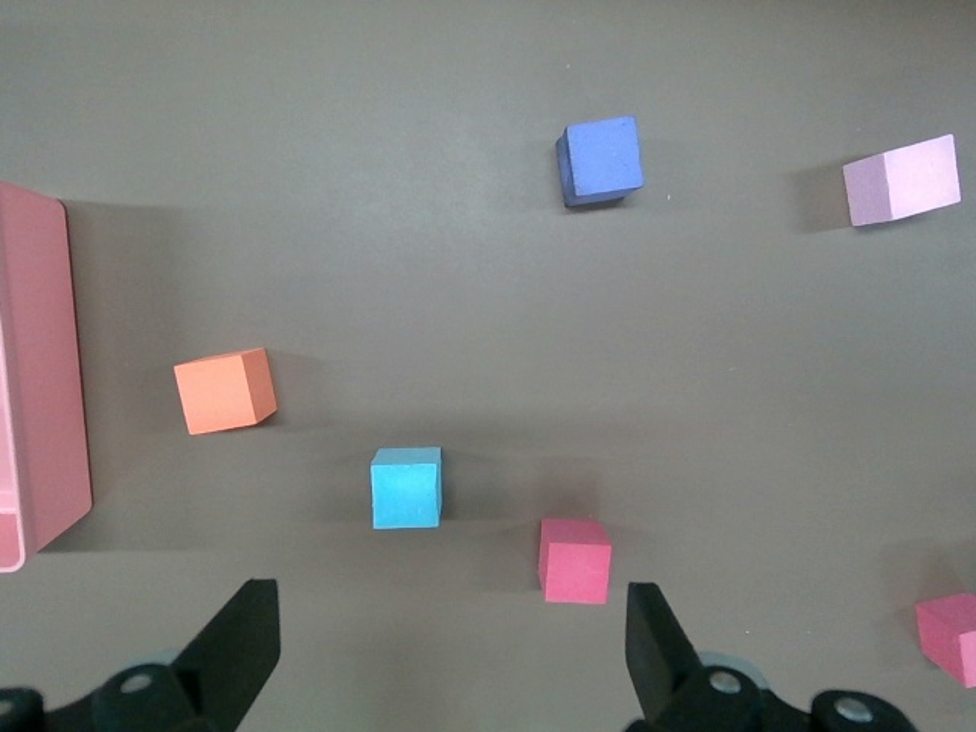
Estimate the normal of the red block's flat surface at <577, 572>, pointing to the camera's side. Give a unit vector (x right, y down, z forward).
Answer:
[0.02, 0.10, -0.99]
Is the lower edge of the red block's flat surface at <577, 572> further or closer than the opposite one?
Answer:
Further.
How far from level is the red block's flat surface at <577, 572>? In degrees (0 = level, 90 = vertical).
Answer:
2 deg.
